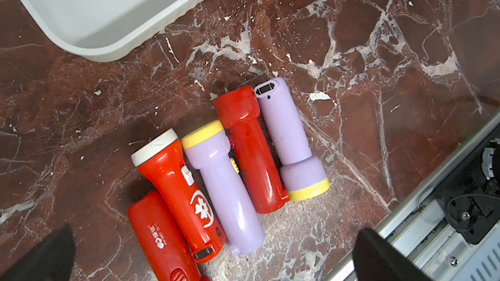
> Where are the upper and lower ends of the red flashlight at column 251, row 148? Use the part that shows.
column 233, row 90 and column 270, row 212
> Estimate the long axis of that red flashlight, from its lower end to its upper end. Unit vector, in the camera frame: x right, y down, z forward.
(-0.30, -0.94, -0.14)
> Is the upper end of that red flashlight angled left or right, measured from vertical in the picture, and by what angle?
Left by 17 degrees.
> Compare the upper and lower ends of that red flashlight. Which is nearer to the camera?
Upper.
